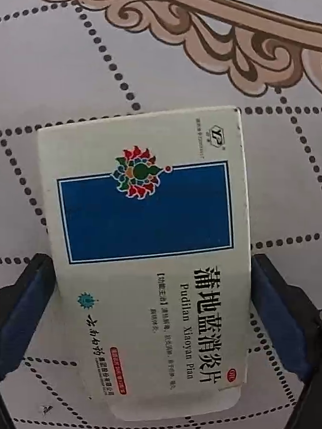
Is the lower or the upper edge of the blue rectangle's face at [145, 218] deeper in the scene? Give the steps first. Normal (right, down, forward): (0.08, 0.24, -0.97)
Result: Lower
